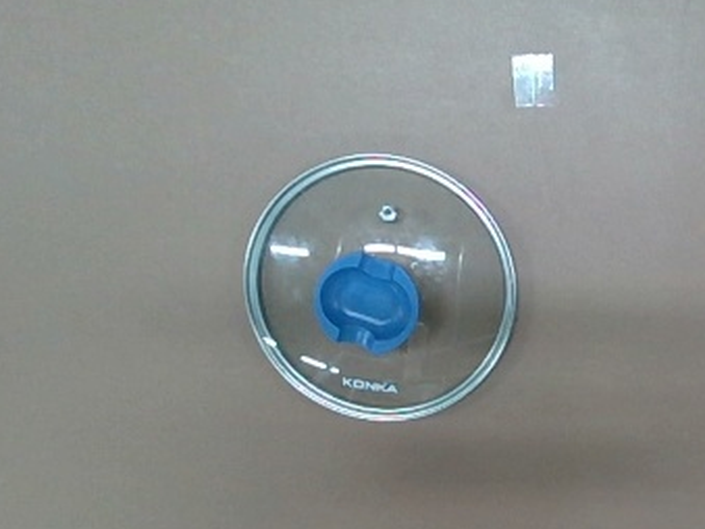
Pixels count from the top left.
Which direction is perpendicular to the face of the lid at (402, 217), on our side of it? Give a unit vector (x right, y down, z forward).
x=-0.21, y=0.11, z=-0.97
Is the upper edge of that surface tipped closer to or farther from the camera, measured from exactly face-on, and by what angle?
Closer by 3 degrees.
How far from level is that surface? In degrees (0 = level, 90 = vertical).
0 degrees.
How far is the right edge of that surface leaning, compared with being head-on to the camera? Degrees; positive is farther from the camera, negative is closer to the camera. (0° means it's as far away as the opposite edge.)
-9
